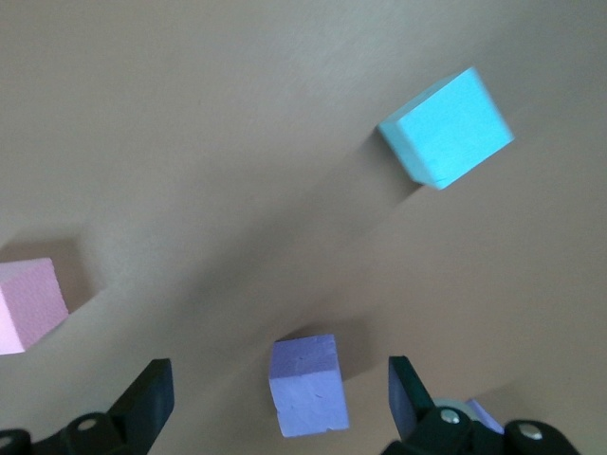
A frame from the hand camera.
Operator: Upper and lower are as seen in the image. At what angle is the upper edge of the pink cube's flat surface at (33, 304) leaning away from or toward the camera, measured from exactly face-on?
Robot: 6 degrees away.
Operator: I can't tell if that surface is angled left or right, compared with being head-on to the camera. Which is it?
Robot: Right.
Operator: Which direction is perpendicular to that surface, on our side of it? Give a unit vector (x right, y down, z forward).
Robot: (0.99, -0.13, -0.07)
